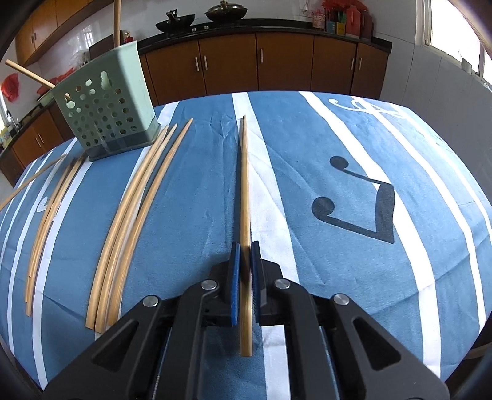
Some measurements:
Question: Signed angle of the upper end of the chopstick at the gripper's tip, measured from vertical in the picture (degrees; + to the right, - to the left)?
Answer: -1

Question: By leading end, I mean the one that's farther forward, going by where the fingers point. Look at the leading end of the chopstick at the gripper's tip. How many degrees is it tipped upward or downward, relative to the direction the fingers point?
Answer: 36 degrees up

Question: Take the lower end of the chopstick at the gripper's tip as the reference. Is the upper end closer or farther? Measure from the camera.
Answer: Farther

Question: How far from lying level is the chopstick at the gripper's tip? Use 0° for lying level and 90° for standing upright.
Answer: 1 degree

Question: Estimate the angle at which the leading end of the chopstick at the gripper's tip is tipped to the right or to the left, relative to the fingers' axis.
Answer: 1 degree left

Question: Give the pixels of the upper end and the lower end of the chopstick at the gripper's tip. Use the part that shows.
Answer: [244, 115] and [246, 356]

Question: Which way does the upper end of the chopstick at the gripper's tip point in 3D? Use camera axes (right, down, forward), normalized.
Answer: (-0.01, -0.77, 0.63)

